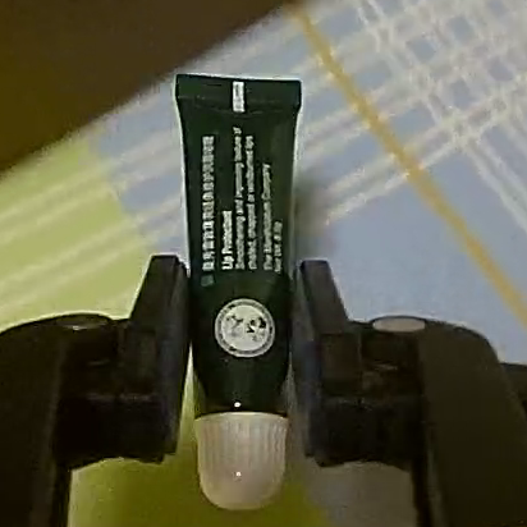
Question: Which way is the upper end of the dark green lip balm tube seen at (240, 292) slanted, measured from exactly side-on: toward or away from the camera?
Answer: Away

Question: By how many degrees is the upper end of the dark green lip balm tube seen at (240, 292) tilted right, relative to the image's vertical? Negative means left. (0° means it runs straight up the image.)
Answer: -1

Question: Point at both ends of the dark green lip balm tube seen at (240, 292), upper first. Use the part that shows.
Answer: (237, 74) and (244, 509)

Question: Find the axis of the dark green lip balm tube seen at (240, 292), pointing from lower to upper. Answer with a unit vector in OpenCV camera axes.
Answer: x=-0.03, y=-0.92, z=0.39

